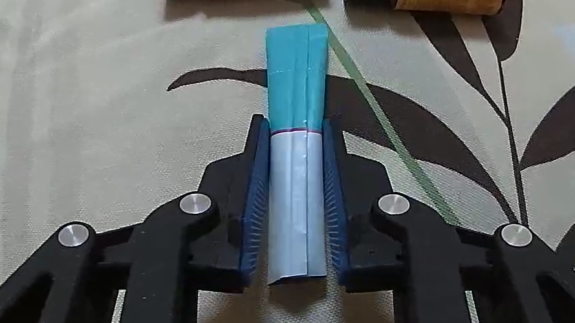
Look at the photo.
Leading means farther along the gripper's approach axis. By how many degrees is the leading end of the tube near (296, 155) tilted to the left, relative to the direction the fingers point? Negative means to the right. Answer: 0
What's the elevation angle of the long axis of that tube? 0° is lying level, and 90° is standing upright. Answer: 1°
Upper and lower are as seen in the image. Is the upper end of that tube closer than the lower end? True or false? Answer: false
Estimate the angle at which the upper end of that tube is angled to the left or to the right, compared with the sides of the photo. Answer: 0°
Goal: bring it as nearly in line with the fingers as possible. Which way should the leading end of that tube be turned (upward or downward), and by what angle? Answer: turn it down by 32°
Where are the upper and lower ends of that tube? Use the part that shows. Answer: (297, 24) and (296, 283)
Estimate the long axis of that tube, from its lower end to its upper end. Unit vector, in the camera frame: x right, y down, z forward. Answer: x=0.02, y=-0.92, z=0.40
